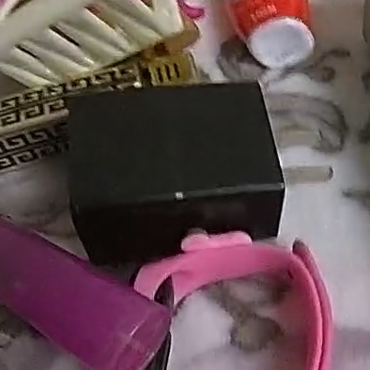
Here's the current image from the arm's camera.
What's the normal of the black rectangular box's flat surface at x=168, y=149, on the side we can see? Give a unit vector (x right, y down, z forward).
[0.01, -0.56, -0.83]

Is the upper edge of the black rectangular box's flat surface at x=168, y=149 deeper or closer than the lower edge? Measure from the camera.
Deeper

